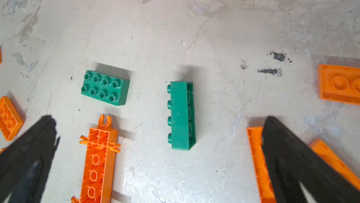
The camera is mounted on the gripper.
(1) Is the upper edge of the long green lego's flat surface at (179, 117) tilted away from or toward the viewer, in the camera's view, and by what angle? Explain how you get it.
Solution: Normal (right, down, forward): (-0.28, 0.05, -0.96)
Result: toward the viewer by 7 deg
